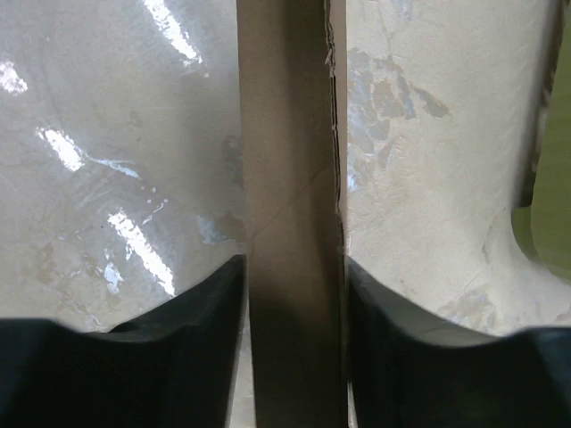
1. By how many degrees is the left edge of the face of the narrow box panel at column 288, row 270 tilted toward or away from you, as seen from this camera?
away by 11°
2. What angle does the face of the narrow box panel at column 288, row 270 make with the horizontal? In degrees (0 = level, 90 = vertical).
24°
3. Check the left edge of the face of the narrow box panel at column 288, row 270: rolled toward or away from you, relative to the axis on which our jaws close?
away
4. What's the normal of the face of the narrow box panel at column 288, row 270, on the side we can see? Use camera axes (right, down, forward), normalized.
x=-0.19, y=0.04, z=-0.98
